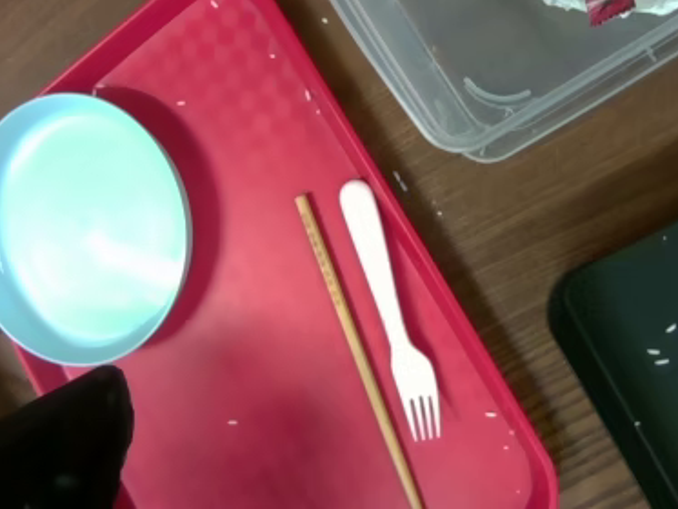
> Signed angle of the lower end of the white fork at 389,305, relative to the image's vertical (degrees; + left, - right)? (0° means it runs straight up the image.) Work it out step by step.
Ends: lower 431,439; upper 351,181
Result: -17
